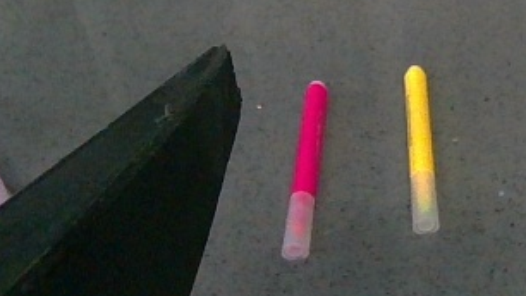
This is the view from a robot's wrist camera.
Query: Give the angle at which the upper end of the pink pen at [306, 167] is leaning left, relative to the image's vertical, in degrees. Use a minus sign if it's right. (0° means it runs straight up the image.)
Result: -8
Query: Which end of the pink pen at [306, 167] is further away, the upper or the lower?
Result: upper
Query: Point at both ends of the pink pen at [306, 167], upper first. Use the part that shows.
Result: [318, 81] and [294, 260]
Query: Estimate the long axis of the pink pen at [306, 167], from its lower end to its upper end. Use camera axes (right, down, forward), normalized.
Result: (0.13, -0.76, 0.64)
